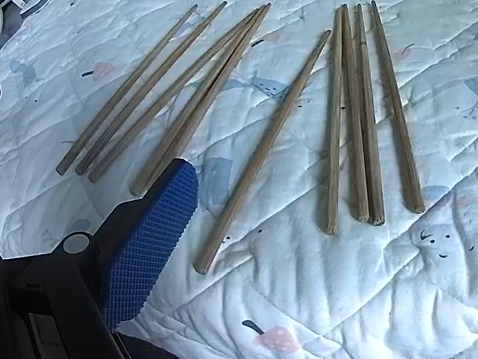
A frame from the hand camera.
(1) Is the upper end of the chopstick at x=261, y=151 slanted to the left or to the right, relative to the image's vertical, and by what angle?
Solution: 29 degrees right
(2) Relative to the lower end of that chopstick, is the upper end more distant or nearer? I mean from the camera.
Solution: More distant
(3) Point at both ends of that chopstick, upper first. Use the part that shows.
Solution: x=329, y=30 and x=197, y=272
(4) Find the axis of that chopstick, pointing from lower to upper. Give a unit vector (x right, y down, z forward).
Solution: [0.45, -0.79, 0.42]
